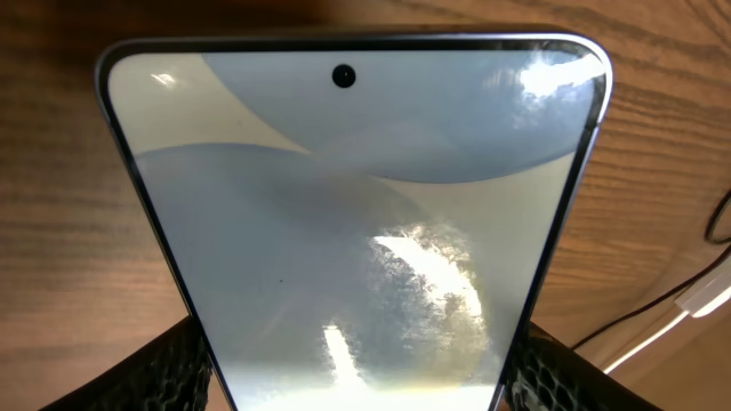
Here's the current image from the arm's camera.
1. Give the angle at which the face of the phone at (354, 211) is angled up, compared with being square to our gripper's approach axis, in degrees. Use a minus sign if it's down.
-5
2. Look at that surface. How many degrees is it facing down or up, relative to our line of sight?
32° down
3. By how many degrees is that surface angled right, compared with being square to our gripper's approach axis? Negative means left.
0
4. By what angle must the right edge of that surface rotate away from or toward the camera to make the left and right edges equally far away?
turn it 2° away from the camera
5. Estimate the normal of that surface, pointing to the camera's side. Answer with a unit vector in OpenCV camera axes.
[-0.01, 0.52, -0.85]
